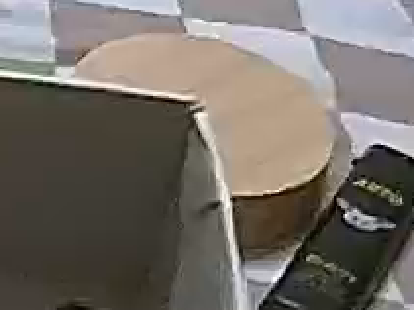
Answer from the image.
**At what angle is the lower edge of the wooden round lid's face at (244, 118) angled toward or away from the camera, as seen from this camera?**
55 degrees toward the camera

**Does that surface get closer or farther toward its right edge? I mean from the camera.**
Farther

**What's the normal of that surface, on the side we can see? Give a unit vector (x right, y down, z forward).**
(0.20, -0.79, -0.59)

